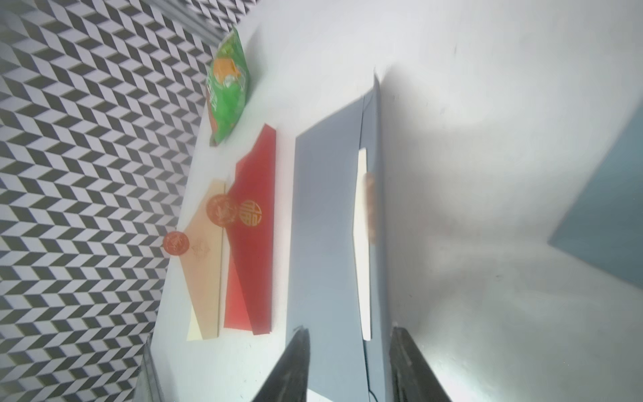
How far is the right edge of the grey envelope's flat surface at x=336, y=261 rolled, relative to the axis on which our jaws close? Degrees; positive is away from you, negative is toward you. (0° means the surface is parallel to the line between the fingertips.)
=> -42
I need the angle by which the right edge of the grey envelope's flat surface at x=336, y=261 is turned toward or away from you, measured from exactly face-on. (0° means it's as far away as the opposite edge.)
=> 42 degrees toward
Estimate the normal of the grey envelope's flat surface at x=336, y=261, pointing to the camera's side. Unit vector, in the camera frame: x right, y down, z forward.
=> (-0.72, -0.20, -0.66)
